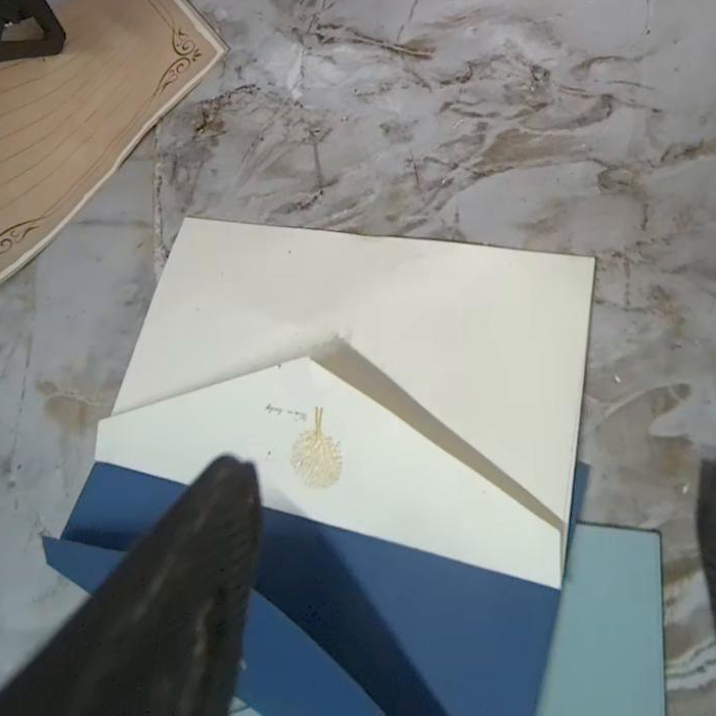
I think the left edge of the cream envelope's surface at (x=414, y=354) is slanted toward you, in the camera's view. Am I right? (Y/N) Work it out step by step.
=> Normal (right, down, forward): x=-0.46, y=-0.16, z=-0.87
Result: N
